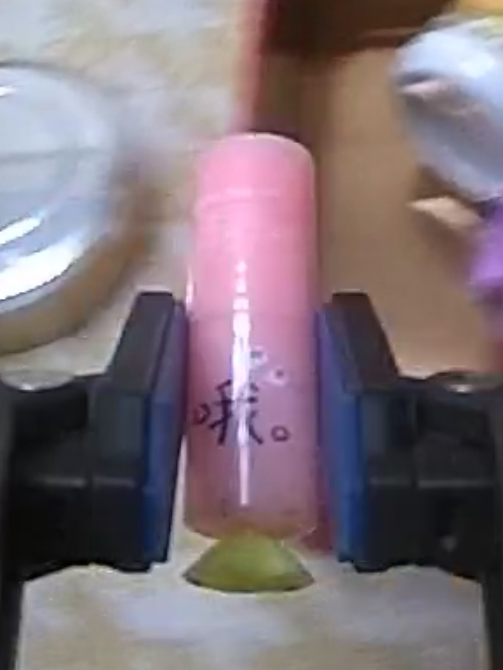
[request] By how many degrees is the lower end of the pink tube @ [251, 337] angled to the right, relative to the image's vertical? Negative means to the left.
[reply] 1
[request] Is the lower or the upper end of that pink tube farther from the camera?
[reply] The upper end.
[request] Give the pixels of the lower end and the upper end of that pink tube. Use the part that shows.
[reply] [254, 539] and [247, 135]
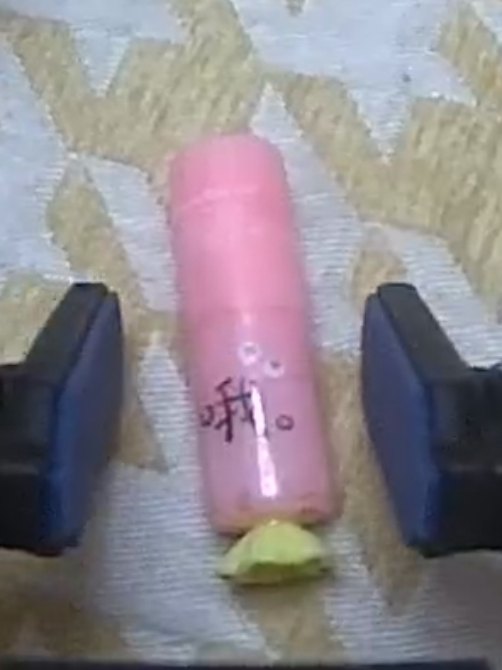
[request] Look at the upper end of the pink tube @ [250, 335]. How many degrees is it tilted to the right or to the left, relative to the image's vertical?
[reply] To the left by 8 degrees.
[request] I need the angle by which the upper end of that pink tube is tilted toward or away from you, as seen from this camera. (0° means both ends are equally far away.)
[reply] Away from me by 22 degrees.
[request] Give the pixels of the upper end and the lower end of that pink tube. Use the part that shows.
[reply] [222, 134] and [278, 536]
